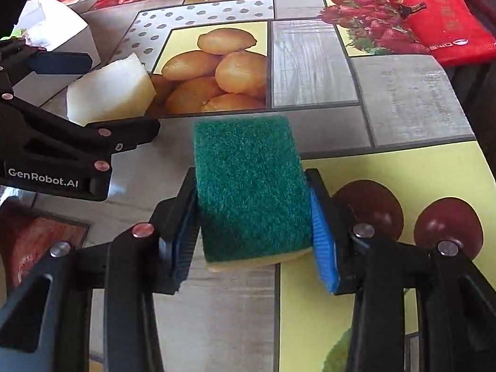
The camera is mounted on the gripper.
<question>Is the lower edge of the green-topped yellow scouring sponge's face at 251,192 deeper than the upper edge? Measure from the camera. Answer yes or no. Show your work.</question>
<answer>Normal (right, down, forward): (0.04, -0.36, -0.93)
Result: No</answer>
